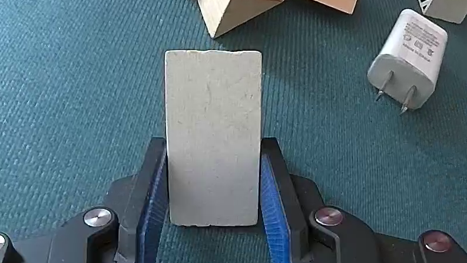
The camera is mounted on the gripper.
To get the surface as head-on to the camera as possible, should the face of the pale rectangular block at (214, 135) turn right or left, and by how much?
0°

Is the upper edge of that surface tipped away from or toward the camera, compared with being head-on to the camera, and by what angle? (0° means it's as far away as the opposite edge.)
15° toward

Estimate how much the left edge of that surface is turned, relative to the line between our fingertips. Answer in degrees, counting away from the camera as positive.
1

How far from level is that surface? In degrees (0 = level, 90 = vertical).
43°

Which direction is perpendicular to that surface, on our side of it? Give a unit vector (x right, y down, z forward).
x=0.05, y=0.26, z=-0.97

